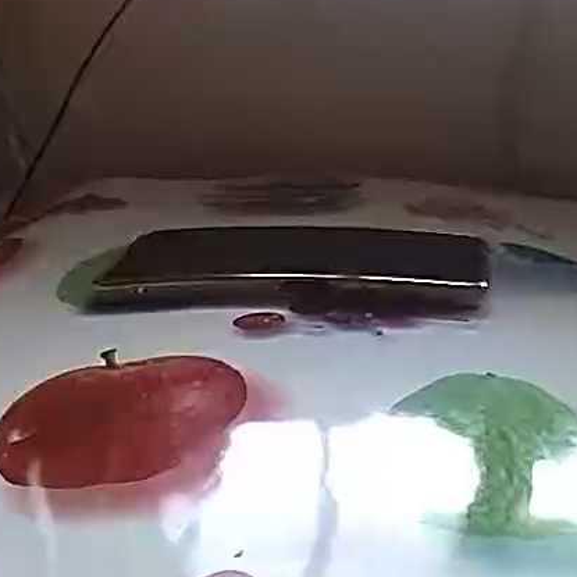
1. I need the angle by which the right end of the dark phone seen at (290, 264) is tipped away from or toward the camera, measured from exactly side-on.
Toward the camera by 10 degrees.
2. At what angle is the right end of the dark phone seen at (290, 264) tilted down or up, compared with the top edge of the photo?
0 degrees.
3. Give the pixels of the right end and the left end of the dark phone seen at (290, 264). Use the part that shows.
(489, 275) and (90, 273)
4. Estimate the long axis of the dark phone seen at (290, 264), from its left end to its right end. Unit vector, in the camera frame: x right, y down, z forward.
x=0.99, y=0.05, z=-0.16
